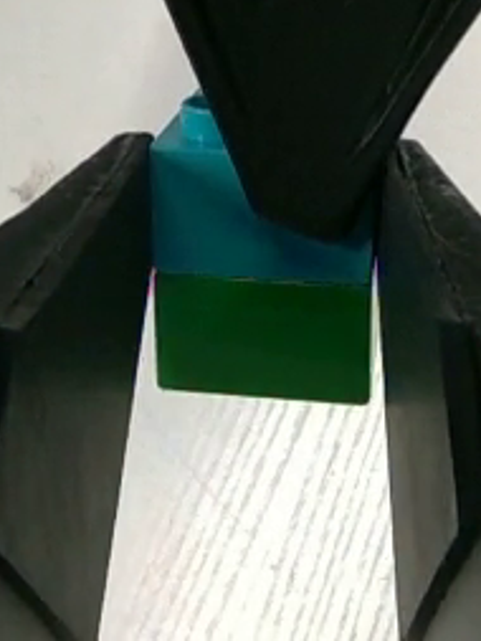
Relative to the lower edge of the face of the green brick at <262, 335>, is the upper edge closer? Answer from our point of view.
yes
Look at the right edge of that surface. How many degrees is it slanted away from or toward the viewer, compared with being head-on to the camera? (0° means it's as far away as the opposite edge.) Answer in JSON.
{"direction": "toward", "degrees": 8}
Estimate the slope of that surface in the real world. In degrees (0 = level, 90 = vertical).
39 degrees
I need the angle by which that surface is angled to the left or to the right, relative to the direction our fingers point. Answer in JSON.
{"direction": "left", "degrees": 5}
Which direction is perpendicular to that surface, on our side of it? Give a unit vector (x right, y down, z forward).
[-0.13, 0.53, -0.84]
